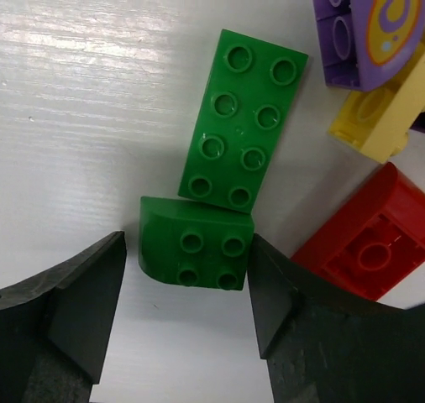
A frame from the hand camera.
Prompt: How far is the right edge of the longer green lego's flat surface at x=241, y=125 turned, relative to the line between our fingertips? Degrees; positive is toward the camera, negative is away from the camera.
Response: 0

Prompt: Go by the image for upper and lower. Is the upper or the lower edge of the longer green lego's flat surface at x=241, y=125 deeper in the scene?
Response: the lower edge

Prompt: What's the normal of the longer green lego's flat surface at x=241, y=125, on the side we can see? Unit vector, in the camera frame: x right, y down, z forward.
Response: [0.03, 0.37, -0.93]

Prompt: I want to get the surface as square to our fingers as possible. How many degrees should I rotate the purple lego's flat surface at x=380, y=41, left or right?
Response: turn it 1° left

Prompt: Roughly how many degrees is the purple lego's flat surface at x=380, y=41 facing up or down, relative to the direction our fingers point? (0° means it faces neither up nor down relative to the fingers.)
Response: 27° up

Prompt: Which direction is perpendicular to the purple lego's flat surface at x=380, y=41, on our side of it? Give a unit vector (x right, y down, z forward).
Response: [0.05, 0.39, -0.92]

